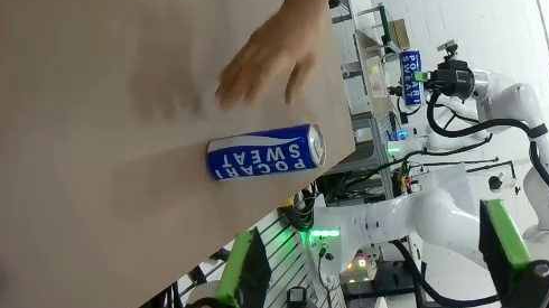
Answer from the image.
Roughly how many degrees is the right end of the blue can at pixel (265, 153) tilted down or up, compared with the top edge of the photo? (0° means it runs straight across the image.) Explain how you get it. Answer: Ends: right (324, 144); left (207, 162)
Result: 9° up
